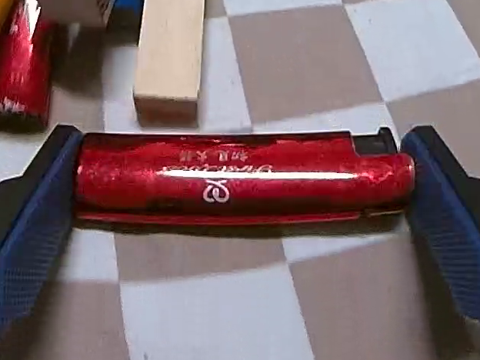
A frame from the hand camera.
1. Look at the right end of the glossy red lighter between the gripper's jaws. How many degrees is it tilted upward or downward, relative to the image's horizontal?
upward by 2°
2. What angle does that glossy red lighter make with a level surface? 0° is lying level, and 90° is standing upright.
4°
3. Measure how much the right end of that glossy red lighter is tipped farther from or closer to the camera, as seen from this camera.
farther from the camera by 1°
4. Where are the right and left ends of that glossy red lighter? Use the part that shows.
(414, 169) and (75, 178)
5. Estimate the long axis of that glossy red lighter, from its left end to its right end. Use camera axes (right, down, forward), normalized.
x=1.00, y=-0.02, z=0.01
